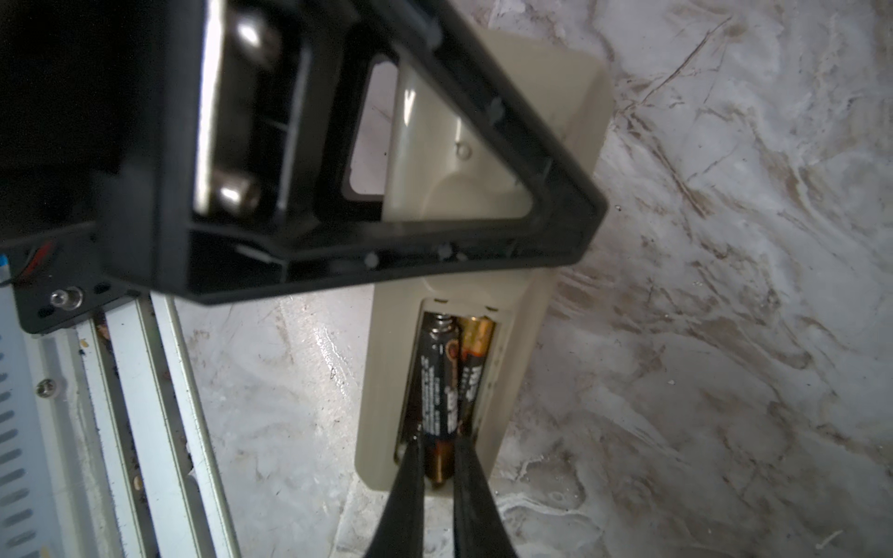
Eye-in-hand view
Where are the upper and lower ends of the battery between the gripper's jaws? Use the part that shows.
[438, 314] and [439, 484]
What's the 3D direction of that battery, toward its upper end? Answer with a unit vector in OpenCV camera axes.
x=0.00, y=-0.97, z=-0.24
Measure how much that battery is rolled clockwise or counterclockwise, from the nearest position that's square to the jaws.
0°
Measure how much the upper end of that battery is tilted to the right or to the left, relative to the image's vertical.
0°
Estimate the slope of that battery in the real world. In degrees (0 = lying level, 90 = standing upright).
22°
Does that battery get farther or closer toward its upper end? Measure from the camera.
Closer
